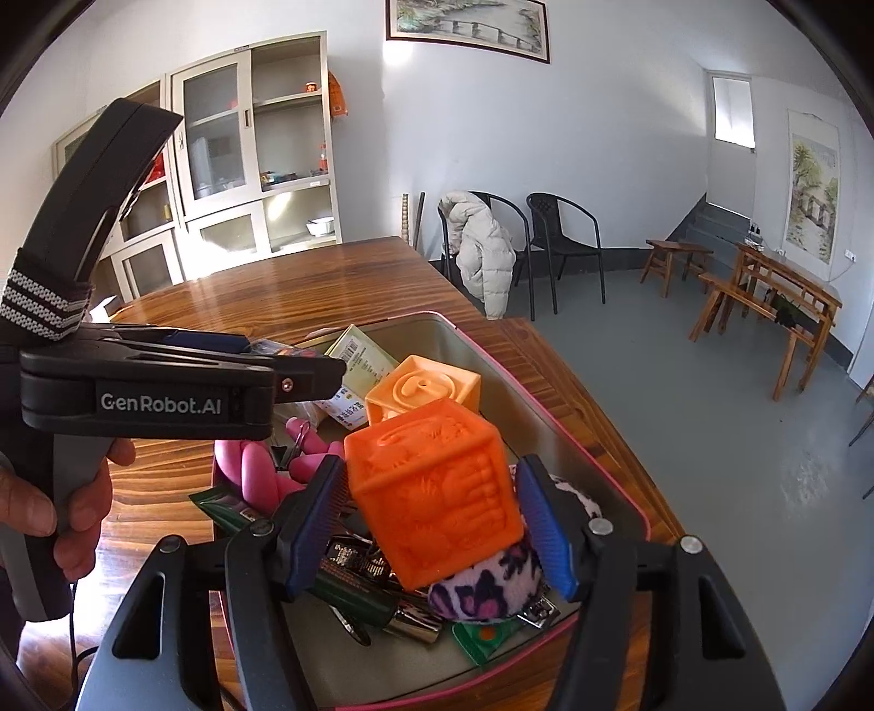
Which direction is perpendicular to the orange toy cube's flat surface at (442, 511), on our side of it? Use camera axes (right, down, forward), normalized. x=0.22, y=-0.03, z=-0.98
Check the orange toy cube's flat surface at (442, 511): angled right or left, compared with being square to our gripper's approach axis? right
